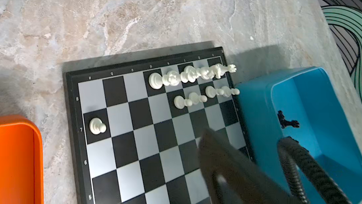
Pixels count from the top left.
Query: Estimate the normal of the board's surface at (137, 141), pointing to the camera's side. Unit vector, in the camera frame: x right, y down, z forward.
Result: (0.67, -0.02, -0.74)
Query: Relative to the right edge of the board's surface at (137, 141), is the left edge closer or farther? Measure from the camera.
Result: Closer
